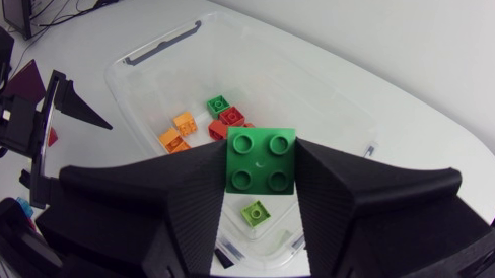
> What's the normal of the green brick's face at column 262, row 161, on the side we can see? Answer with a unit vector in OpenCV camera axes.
(-0.06, 0.08, -0.99)
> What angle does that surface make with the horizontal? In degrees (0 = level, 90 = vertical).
33 degrees
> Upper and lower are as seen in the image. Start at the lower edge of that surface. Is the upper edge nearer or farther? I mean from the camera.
nearer
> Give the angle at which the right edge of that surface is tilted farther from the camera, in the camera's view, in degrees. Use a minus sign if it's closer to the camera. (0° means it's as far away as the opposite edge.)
0
